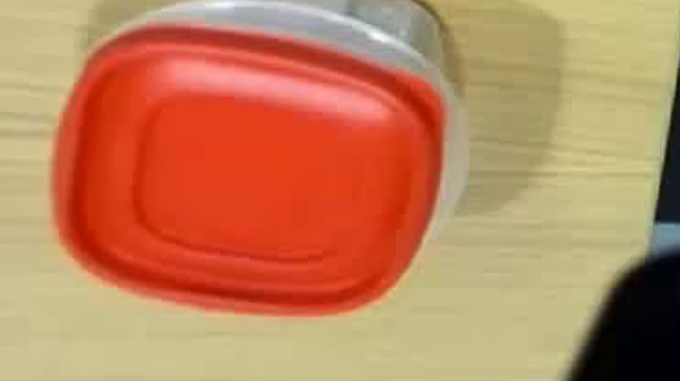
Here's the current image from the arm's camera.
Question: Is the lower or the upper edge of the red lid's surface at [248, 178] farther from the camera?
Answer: lower

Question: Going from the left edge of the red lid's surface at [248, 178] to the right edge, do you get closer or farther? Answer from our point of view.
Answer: closer

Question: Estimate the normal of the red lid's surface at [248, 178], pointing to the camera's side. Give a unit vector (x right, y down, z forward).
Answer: [-0.25, 0.59, -0.77]

